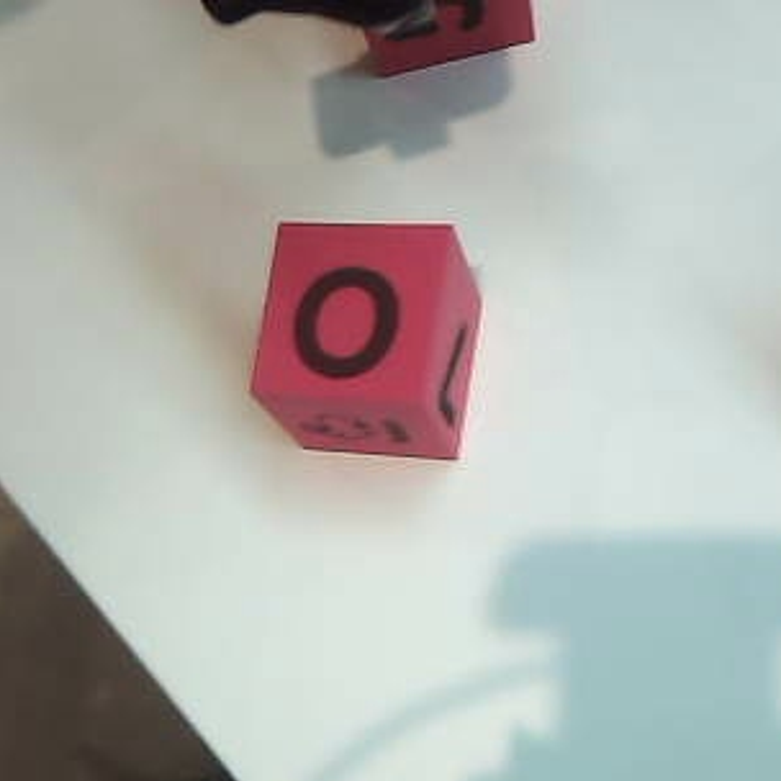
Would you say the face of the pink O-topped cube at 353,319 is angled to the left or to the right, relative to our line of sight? Left
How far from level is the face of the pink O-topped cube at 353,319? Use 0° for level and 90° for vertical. 2 degrees
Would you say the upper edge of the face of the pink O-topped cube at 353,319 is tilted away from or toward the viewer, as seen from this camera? Away
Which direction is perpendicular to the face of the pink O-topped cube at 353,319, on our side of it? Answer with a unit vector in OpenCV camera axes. [-0.22, -0.33, -0.92]
